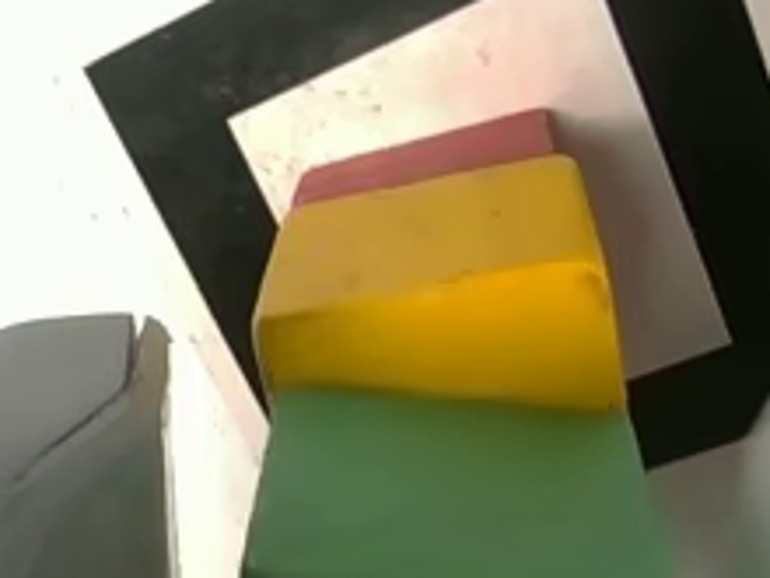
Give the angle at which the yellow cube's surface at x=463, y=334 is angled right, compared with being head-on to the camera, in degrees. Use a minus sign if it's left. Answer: -3
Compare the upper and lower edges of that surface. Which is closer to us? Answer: upper
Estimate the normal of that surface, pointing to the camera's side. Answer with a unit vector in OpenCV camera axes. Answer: x=-0.10, y=0.15, z=-0.98
